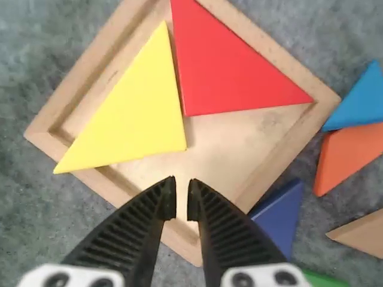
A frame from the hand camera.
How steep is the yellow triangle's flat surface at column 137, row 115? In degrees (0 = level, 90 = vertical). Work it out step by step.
Normal (right, down, forward): (0.01, 0.13, -0.99)
Up: (0.00, 0.10, -0.99)
Result: 2 degrees

